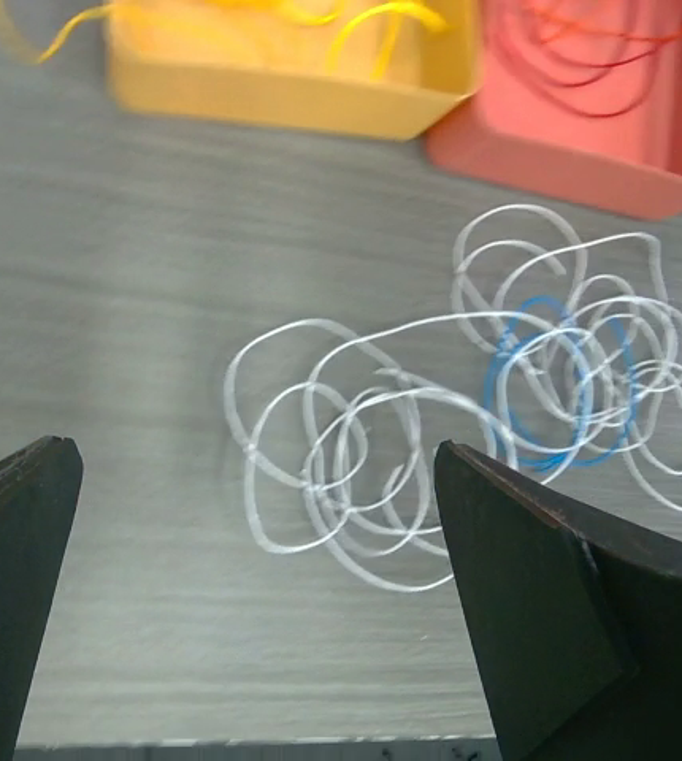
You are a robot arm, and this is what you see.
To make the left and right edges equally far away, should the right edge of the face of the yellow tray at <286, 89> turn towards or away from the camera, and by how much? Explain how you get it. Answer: Normal (right, down, forward): x=0.01, y=1.00, z=-0.03
Result: turn it towards the camera by 1 degree
